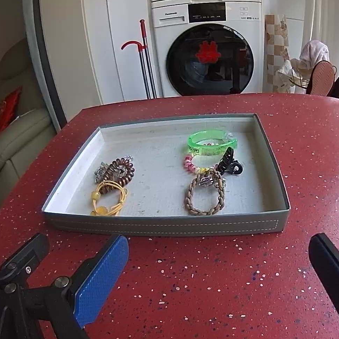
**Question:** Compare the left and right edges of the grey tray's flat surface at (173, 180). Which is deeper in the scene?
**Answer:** left

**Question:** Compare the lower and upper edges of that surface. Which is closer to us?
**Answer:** lower

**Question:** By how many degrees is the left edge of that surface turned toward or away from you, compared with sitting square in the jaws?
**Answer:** away by 3°

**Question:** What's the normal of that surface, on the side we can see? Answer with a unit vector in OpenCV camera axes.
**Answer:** x=-0.19, y=-0.76, z=-0.63

